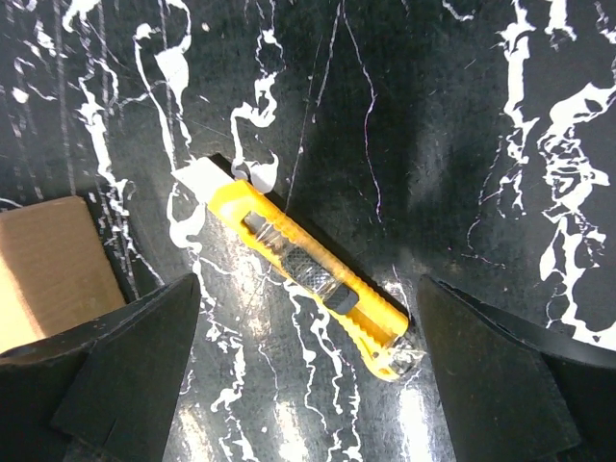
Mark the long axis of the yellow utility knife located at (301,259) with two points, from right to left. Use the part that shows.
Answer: (419,360) and (186,159)
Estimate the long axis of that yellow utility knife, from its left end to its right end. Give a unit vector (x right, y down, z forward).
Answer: (0.75, 0.66, 0.08)
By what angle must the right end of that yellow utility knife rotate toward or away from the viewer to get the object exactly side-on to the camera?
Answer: Turn it toward the viewer by 8°
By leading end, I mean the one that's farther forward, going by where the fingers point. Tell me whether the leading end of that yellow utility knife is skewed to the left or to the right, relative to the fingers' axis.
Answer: Left
